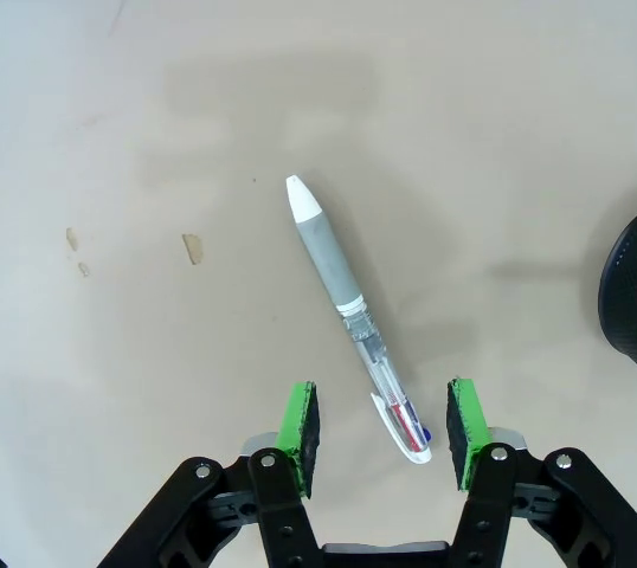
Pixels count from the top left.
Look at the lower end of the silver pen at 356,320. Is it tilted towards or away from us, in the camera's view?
away

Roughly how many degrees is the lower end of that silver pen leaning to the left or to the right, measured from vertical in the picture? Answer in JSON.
{"direction": "right", "degrees": 24}

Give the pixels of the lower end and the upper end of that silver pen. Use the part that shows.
421,464 and 292,175

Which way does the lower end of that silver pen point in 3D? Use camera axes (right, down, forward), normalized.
[0.40, 0.86, 0.31]

